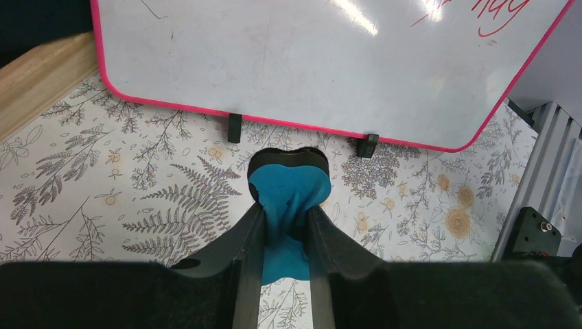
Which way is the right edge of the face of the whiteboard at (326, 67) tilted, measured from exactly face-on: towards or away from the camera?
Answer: Away.
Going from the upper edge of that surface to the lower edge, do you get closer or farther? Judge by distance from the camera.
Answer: Farther.
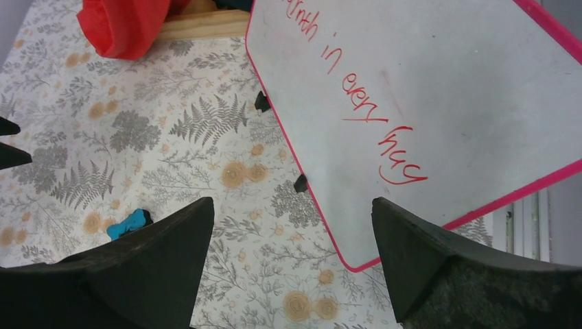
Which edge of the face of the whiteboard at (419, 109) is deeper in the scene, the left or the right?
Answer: Left.
